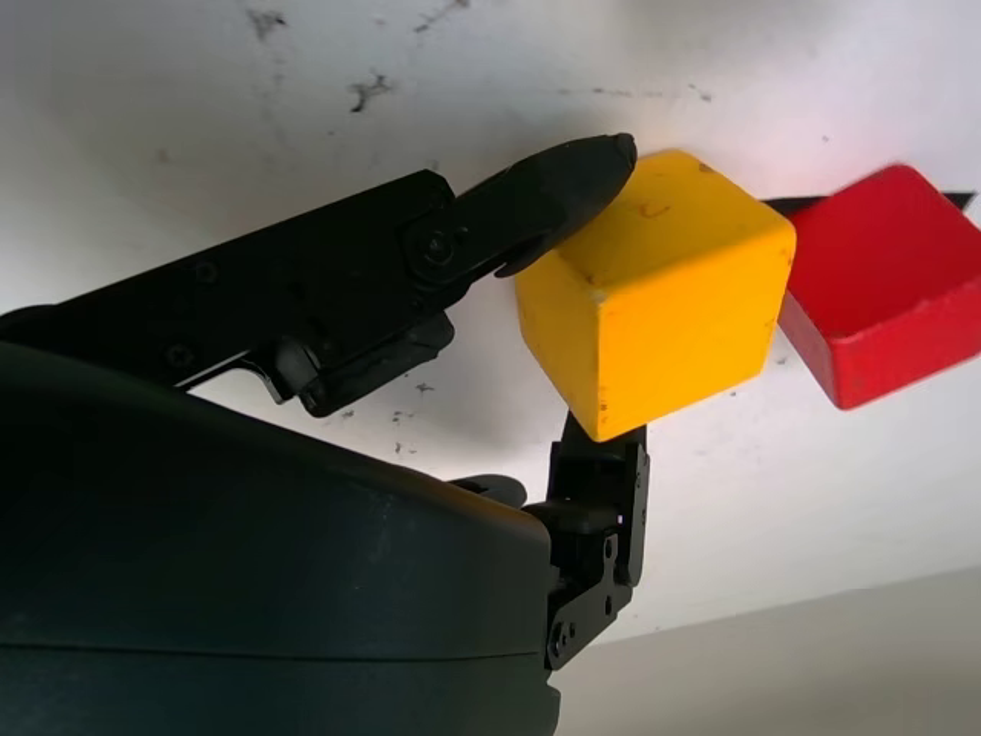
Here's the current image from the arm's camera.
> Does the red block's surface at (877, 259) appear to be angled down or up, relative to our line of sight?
up
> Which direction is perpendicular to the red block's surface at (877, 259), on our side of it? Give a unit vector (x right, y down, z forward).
(-0.49, -0.44, -0.75)
